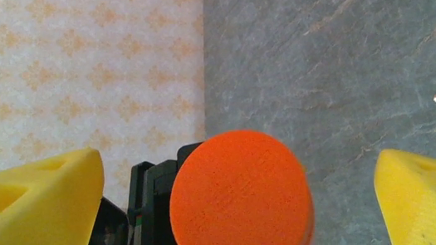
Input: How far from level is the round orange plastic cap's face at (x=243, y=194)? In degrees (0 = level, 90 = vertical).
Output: 57°
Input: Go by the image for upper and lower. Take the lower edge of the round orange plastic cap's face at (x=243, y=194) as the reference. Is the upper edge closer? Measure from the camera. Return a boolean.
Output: False
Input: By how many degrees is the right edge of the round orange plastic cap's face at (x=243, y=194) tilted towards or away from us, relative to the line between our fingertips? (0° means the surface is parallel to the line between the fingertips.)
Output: 9° towards us
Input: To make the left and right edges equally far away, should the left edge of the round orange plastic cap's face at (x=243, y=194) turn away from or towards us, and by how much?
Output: Turn it 9° towards us
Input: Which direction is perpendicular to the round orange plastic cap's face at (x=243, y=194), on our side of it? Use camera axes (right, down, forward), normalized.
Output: x=-0.22, y=-0.44, z=-0.87
